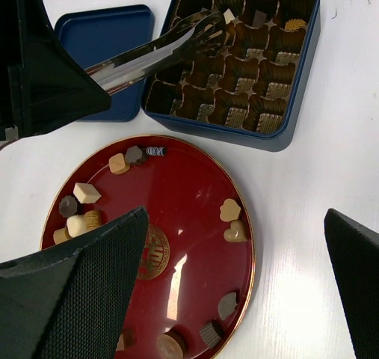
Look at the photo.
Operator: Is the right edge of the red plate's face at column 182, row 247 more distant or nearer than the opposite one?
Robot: nearer
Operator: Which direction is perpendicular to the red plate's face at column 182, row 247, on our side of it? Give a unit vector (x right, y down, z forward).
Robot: x=-0.43, y=-0.16, z=-0.89
